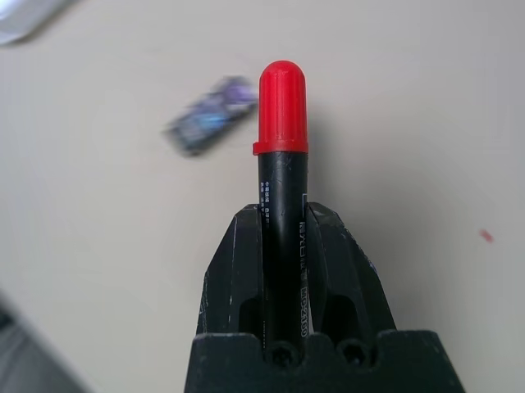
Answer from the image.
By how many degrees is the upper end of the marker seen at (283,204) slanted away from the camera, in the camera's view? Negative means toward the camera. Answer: 1
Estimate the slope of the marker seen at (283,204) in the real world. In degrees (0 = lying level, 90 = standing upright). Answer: 1 degree.
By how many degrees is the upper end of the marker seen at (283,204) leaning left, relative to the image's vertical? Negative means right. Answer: 1
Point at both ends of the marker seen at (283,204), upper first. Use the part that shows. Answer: (280,61) and (286,350)
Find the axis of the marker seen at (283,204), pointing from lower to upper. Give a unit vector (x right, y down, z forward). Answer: (-0.02, -1.00, 0.04)
